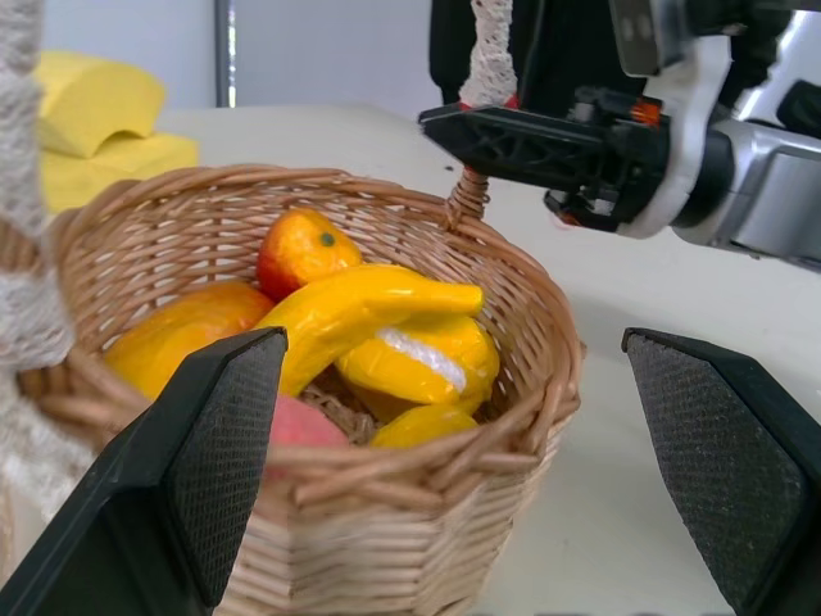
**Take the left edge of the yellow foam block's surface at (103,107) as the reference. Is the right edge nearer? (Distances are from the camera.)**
Nope

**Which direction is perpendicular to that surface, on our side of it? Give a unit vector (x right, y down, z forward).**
(0.97, 0.14, -0.18)

